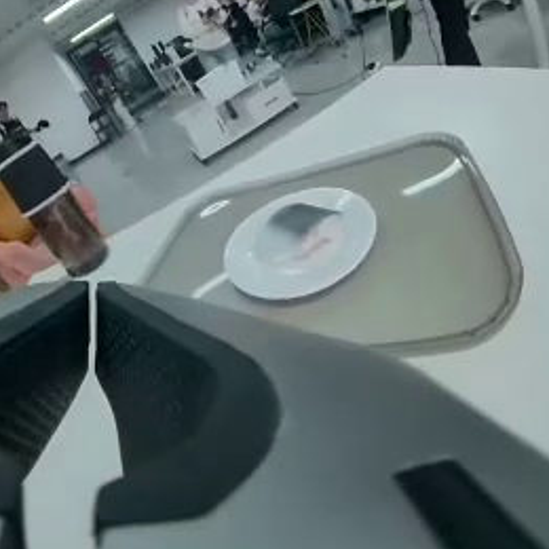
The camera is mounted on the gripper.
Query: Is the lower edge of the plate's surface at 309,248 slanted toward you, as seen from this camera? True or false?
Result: True.
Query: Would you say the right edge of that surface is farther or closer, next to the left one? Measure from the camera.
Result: Closer.
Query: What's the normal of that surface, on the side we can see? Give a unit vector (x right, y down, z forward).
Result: x=-0.30, y=-0.58, z=-0.75
